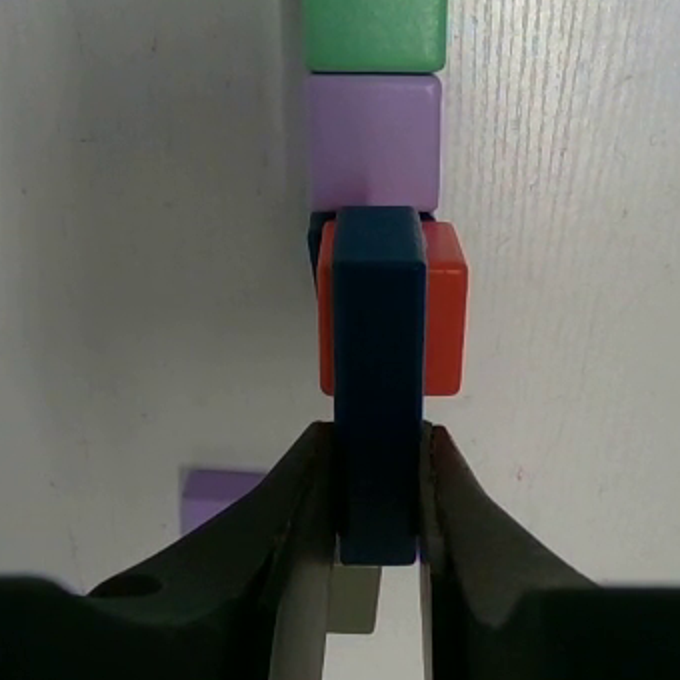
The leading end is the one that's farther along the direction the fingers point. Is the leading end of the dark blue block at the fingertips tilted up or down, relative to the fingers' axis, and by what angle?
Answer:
up by 65 degrees
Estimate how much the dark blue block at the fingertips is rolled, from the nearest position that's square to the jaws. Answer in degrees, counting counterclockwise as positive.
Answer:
0
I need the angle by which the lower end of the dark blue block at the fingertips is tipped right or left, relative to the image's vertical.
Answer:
right by 1 degree
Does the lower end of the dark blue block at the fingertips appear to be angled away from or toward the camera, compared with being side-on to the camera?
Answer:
away
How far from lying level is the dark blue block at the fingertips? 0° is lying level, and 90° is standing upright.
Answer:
0 degrees
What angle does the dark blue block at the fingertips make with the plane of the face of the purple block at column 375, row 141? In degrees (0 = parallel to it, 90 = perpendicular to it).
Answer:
0 degrees
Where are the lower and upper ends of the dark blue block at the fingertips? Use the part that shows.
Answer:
column 382, row 564 and column 375, row 207
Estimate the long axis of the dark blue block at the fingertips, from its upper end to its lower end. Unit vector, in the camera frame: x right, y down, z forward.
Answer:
[0.04, 0.90, 0.43]
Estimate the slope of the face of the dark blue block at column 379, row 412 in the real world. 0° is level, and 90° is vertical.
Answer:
1 degree
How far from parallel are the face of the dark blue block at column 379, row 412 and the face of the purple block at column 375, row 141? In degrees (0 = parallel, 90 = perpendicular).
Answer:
1 degree
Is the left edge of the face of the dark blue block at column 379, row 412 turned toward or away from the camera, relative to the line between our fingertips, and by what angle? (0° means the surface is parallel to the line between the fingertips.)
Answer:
toward by 3 degrees
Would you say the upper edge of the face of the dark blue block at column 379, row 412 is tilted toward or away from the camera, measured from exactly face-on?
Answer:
toward
